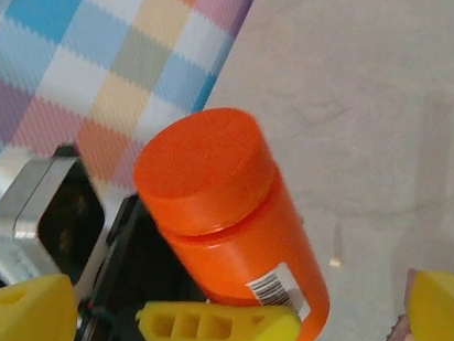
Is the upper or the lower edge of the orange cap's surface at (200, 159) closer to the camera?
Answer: Lower.
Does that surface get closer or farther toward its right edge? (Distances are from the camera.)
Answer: Closer.
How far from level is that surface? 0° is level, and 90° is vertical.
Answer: 33°.
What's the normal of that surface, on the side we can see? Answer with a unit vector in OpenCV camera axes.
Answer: [-0.32, -0.70, -0.64]
